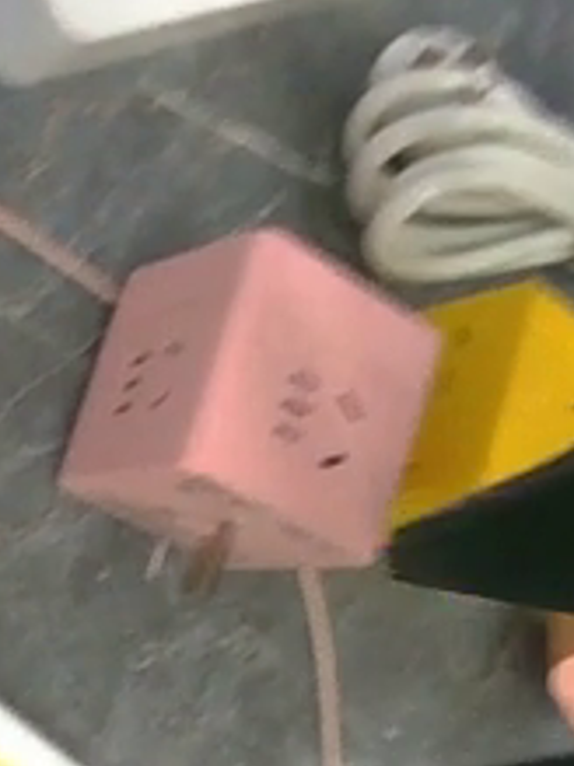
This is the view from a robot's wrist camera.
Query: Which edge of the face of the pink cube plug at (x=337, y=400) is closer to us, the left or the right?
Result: The left edge
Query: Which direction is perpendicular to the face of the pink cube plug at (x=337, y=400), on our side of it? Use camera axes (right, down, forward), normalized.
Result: [0.62, -0.10, -0.78]
